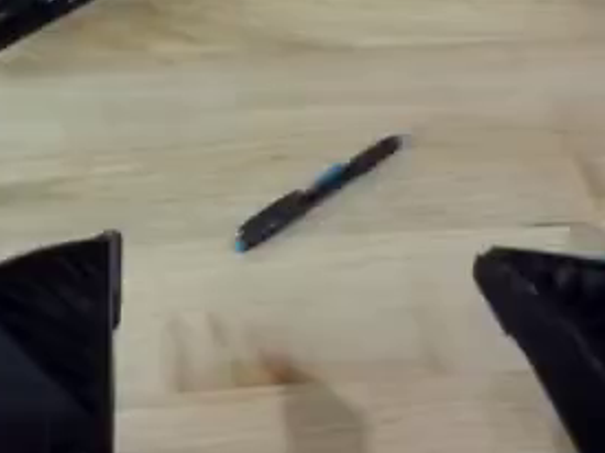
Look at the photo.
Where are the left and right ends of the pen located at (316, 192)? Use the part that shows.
(233, 244) and (403, 138)
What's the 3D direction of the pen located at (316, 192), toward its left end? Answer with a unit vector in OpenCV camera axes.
[-0.78, 0.51, -0.36]
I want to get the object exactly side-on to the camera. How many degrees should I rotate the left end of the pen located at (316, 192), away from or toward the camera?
turn it away from the camera by 24 degrees
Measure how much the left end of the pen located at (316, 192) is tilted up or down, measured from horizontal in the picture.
down by 32 degrees
